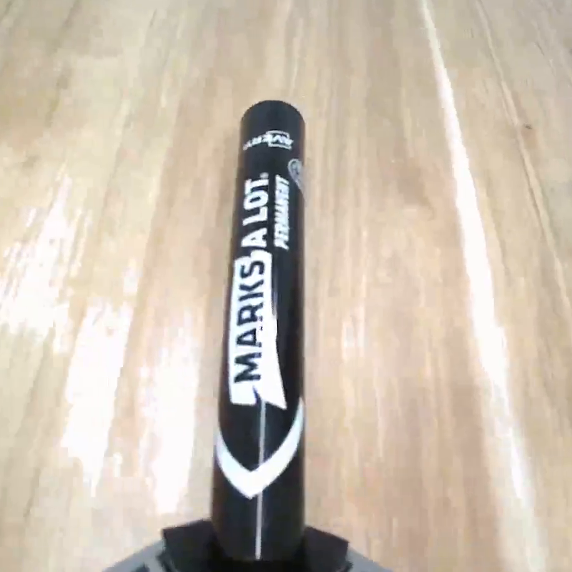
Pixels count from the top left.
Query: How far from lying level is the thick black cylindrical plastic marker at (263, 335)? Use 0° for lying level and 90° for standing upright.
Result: 3 deg
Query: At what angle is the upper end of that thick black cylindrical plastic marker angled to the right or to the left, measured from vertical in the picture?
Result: to the right by 2 deg
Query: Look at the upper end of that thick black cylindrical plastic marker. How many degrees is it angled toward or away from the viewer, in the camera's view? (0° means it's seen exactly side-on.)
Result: away from the viewer by 38 deg
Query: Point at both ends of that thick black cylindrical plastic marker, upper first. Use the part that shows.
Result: (270, 101) and (256, 561)
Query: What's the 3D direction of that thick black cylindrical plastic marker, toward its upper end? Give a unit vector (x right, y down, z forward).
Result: x=0.01, y=-0.79, z=0.61
